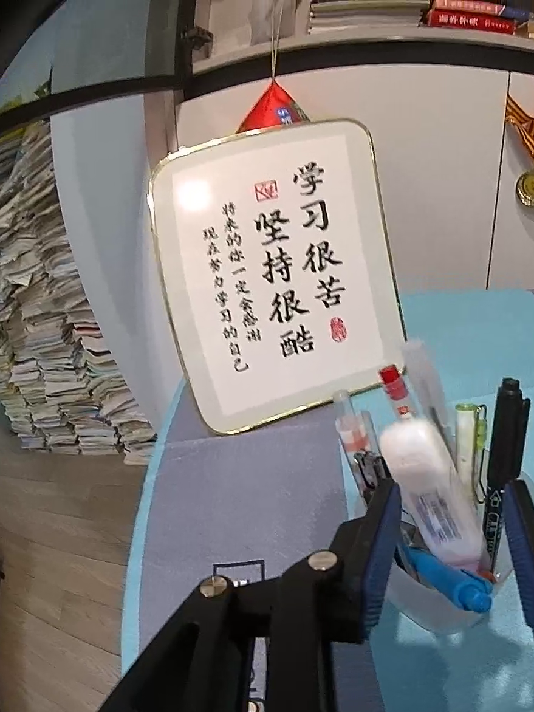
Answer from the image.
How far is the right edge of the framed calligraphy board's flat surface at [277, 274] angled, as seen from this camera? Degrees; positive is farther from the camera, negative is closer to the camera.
1
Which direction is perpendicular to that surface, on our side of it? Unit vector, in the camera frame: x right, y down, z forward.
[0.00, 0.15, -0.99]
